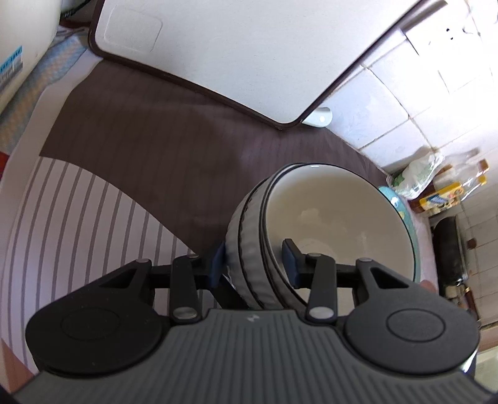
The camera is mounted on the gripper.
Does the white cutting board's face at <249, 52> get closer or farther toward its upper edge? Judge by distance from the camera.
closer

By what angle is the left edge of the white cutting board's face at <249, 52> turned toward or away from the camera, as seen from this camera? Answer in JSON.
{"direction": "toward", "degrees": 3}

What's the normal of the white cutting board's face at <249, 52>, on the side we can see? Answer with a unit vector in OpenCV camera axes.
[0.04, 0.83, -0.55]

